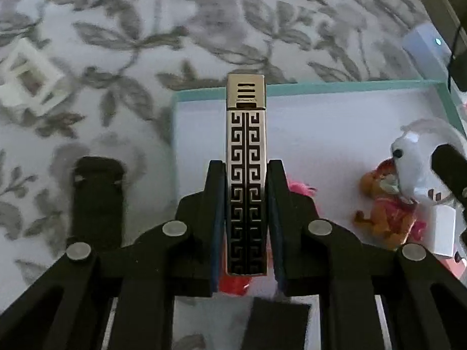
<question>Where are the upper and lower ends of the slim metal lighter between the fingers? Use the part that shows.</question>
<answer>x=247, y=74 and x=244, y=276</answer>
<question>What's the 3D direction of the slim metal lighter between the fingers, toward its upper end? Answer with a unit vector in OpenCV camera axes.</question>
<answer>(0.02, -0.99, 0.10)</answer>
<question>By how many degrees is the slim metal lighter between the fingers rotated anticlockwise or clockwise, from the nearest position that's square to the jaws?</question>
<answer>1 degree clockwise</answer>
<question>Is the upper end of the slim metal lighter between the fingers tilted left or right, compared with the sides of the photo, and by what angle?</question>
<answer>1 degree right</answer>
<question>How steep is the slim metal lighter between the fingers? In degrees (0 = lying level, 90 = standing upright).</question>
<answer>7 degrees</answer>
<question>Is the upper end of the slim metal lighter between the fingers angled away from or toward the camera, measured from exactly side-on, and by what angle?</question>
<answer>6 degrees away from the camera</answer>
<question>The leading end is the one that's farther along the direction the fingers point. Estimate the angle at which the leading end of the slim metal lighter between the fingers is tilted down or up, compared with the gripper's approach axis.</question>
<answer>53 degrees up</answer>
